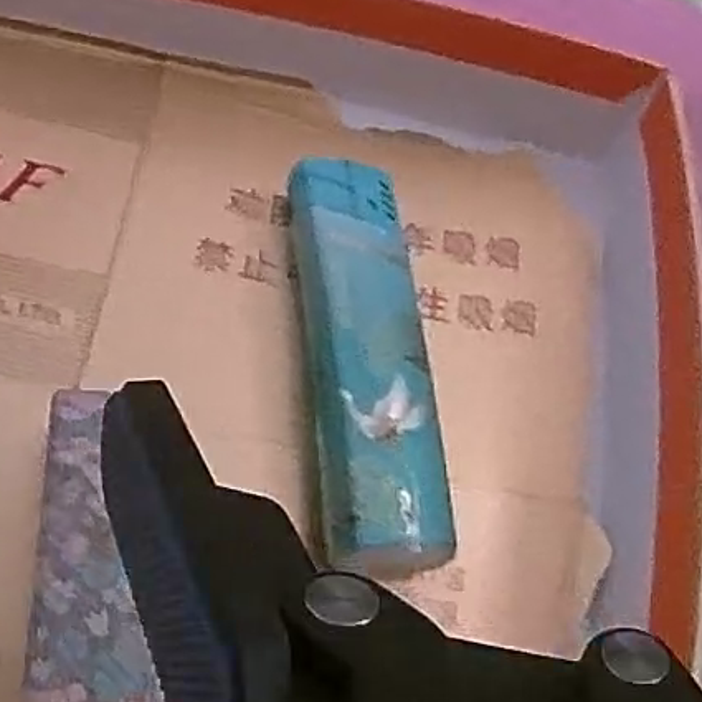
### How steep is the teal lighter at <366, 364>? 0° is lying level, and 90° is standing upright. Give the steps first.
Ends: lower <387, 579>; upper <332, 151>
Axis, upper to lower (right, down, forward): (0.13, 0.90, -0.42)
Up: (0.28, -0.42, -0.86)
Result: 1°

